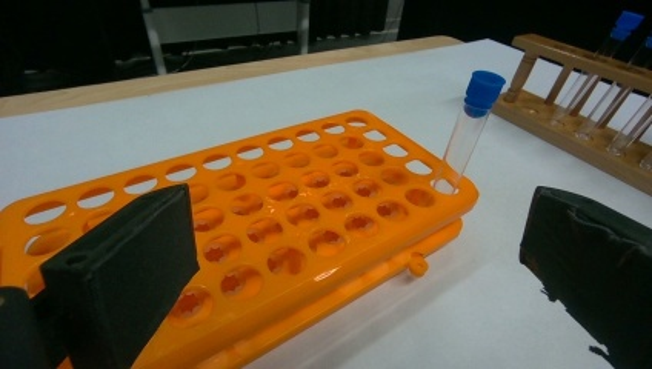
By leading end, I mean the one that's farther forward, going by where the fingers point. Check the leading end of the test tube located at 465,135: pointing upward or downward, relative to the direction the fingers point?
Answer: down
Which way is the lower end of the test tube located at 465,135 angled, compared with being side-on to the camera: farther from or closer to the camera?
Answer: farther
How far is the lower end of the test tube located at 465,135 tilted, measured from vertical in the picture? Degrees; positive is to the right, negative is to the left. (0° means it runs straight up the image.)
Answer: -22
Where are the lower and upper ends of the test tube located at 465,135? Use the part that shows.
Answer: 442,192 and 491,72
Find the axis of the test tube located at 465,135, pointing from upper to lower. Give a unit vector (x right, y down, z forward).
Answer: [-0.06, 0.74, 0.67]
